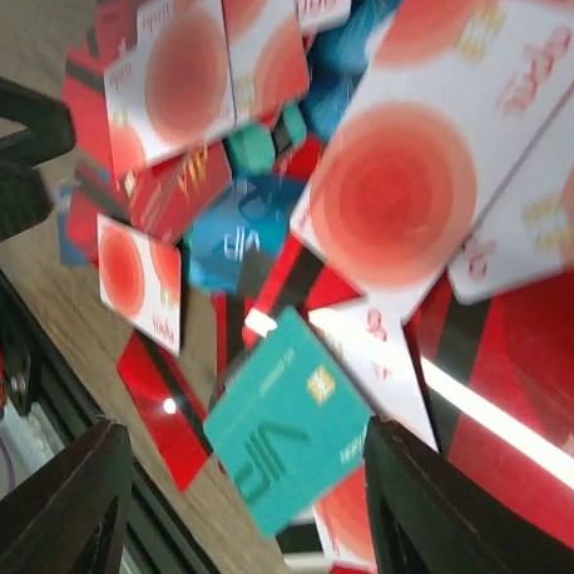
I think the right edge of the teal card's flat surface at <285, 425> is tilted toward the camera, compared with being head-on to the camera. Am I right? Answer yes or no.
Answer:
Yes
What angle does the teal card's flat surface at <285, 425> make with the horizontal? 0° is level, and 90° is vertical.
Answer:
3 degrees
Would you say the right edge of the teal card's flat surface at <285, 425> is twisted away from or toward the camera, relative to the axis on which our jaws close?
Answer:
Toward the camera
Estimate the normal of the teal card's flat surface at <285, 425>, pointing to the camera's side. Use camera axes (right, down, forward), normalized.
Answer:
[-0.67, 0.15, -0.73]
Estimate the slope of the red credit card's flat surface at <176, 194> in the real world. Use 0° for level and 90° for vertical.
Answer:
5 degrees
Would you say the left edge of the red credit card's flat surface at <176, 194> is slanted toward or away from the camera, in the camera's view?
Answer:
Away from the camera
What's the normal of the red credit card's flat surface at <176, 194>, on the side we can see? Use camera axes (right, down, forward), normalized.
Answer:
[-0.70, 0.14, -0.70]
